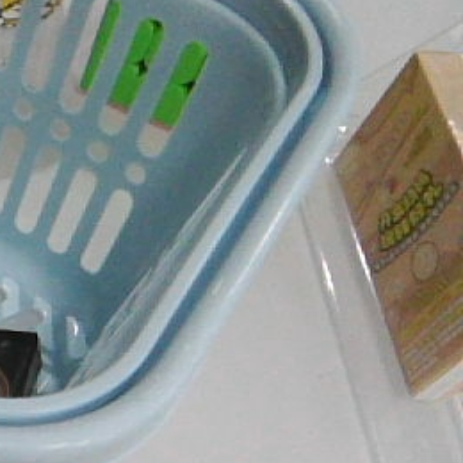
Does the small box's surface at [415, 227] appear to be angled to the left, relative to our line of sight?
Yep
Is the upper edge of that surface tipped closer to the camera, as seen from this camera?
Nope
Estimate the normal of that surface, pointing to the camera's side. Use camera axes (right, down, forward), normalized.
[-0.89, -0.09, -0.45]
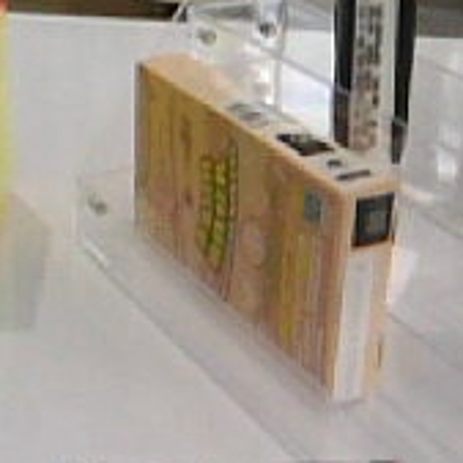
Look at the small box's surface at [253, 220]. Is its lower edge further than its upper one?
Yep
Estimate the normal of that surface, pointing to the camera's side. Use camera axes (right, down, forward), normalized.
[-0.85, 0.16, -0.50]
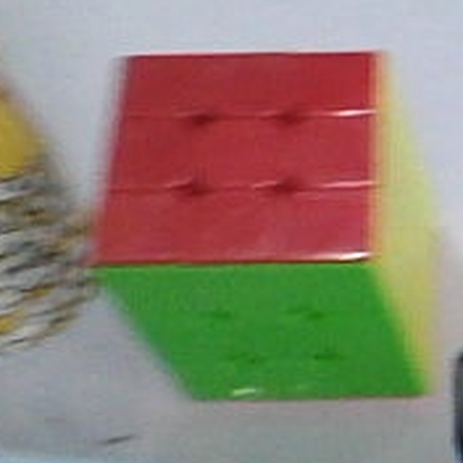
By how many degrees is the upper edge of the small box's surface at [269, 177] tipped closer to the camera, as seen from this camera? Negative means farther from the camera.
-38
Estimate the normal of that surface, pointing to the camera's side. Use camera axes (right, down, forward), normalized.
[-0.25, -0.57, -0.78]
